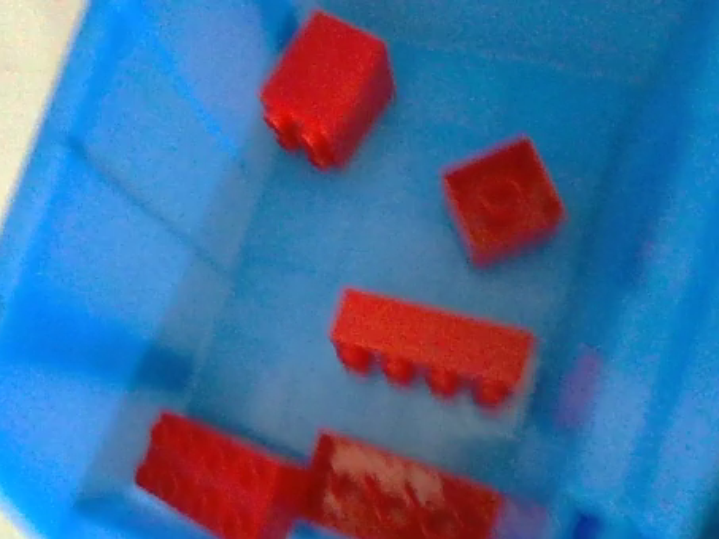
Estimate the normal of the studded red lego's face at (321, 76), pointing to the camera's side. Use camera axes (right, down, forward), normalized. x=-0.14, y=-0.23, z=-0.96
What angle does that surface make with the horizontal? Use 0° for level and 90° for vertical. 3°
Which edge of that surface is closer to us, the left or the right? the right edge
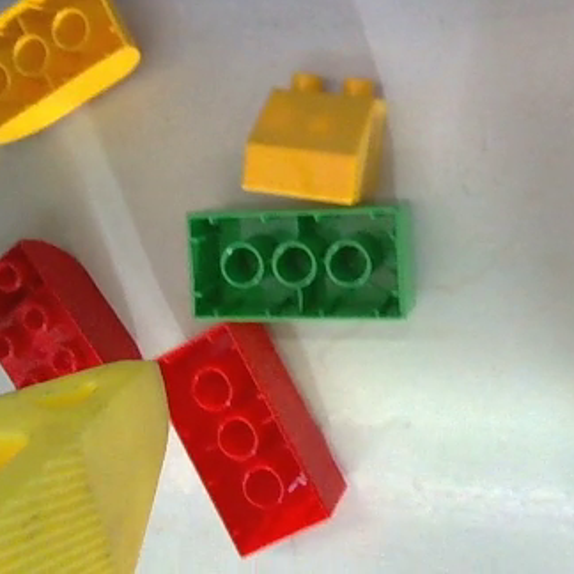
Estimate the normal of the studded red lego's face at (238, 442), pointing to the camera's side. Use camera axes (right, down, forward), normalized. x=-0.30, y=0.20, z=-0.93
